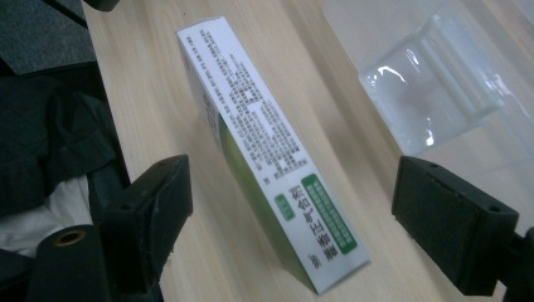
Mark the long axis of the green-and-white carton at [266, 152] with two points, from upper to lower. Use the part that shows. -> [194, 22] and [339, 283]
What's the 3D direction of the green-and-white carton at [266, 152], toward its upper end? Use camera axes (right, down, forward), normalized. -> [-0.47, -0.85, 0.23]
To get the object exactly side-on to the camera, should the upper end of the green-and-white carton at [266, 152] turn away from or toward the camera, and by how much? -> turn it toward the camera by 17 deg
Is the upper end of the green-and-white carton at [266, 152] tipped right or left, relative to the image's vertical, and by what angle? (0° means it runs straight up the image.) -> left by 29 deg
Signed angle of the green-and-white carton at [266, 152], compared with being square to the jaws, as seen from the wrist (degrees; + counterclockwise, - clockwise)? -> 33
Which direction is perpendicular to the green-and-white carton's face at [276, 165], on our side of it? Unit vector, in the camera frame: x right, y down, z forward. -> [0.08, -0.30, -0.95]
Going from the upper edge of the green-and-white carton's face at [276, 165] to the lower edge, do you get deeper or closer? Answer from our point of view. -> closer
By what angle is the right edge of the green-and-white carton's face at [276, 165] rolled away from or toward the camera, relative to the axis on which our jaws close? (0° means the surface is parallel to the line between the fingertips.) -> away by 4 deg
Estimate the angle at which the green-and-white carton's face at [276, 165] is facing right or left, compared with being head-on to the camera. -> right by 7 deg
